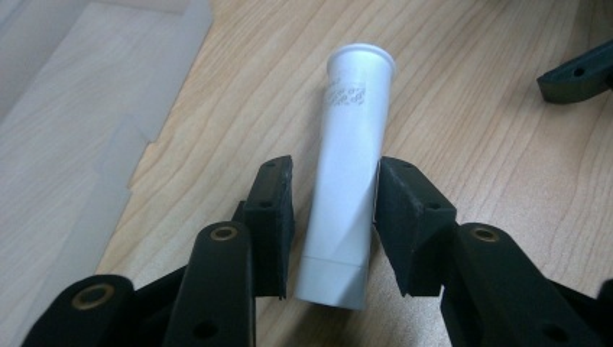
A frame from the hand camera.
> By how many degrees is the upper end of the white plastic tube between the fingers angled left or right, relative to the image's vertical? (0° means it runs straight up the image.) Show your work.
Ends: upper (363, 44); lower (332, 305)
Result: Right by 7 deg.
